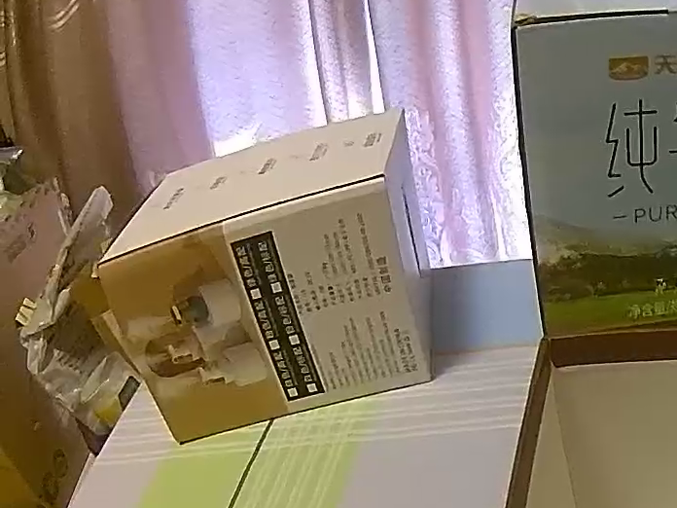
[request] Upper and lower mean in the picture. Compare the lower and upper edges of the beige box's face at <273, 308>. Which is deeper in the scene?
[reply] Lower.
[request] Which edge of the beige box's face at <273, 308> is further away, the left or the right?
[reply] Left.
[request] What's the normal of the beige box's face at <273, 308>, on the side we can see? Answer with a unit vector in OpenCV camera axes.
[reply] [-0.11, 0.44, -0.89]
